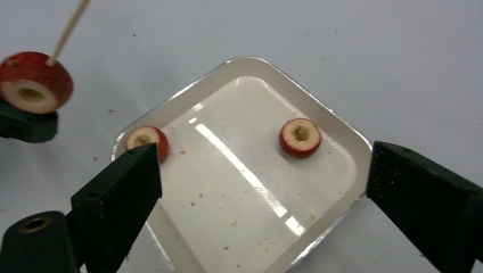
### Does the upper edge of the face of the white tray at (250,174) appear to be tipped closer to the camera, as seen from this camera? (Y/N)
N

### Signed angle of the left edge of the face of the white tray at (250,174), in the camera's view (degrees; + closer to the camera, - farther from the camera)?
-3

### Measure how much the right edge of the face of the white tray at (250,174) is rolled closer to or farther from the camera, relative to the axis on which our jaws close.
6 deg closer

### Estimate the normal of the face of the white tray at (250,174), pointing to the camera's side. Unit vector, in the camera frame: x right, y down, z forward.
x=-0.09, y=-0.47, z=-0.88

